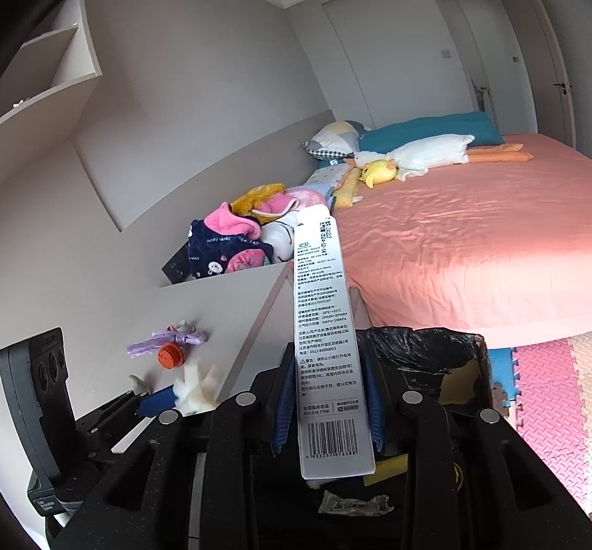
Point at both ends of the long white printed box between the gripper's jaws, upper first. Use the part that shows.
x=311, y=206 and x=340, y=478
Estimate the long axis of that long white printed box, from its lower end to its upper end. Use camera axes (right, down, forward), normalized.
(-0.02, -0.78, 0.63)
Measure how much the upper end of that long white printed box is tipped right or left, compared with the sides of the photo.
left by 6°
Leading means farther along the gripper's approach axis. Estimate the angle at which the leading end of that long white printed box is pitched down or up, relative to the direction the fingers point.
up by 39°
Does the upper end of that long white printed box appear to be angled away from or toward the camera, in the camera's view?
away from the camera
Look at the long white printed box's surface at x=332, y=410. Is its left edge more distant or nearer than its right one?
more distant
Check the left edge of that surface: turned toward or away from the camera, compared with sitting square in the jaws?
away from the camera
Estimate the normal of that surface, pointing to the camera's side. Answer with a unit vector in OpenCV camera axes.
(-0.28, -0.55, -0.79)
